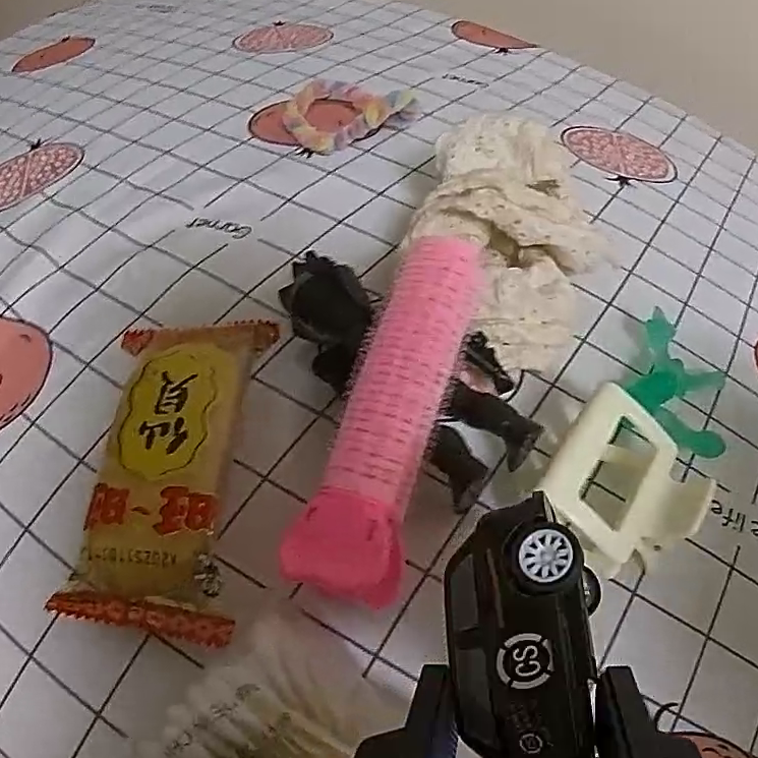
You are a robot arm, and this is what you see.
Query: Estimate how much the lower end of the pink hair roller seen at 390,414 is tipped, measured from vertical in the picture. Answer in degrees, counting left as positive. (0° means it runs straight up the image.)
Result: 20
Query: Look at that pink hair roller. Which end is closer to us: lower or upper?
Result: lower
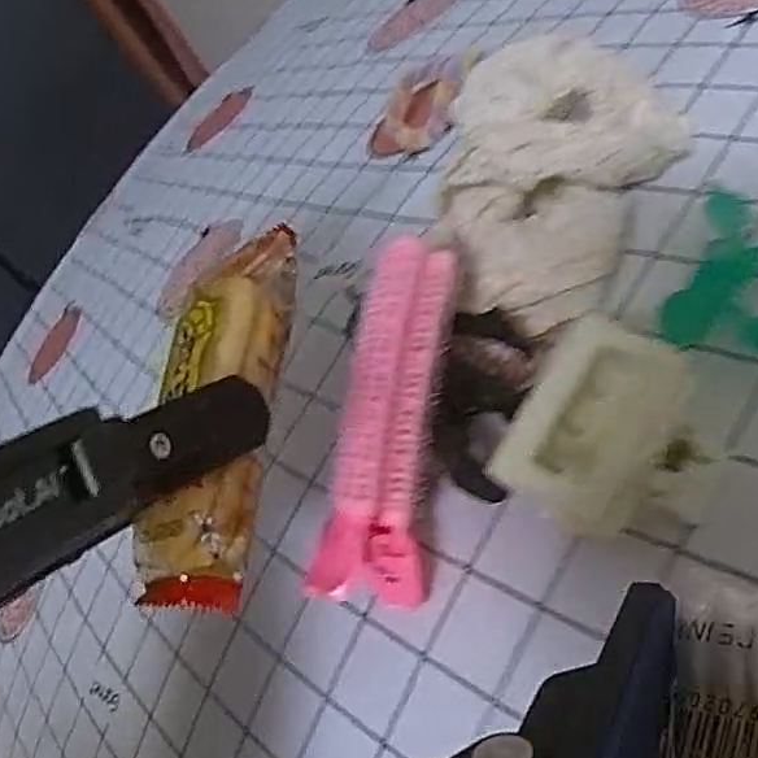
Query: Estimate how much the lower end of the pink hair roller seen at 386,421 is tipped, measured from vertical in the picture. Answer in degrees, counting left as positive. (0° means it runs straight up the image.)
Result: 9
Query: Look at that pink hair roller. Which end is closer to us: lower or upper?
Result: lower
